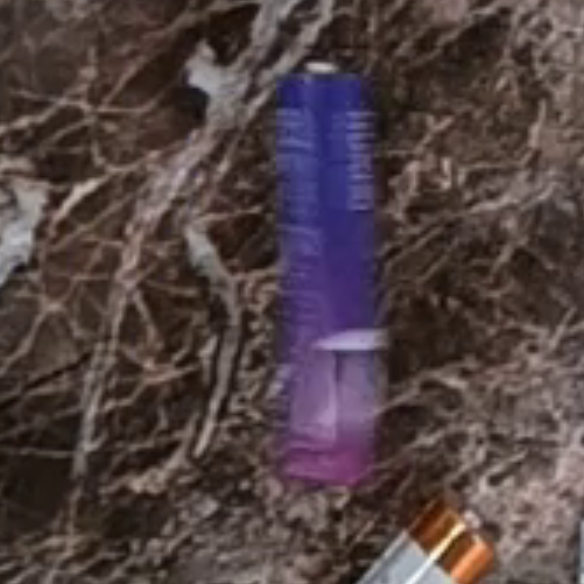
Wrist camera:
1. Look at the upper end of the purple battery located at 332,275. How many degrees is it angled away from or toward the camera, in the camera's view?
6 degrees toward the camera
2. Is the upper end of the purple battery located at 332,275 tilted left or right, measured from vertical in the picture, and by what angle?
1 degree left
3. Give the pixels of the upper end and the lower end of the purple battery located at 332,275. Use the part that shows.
320,67 and 329,483
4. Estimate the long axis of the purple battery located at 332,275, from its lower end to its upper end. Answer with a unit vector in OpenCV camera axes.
x=-0.01, y=-0.99, z=-0.11
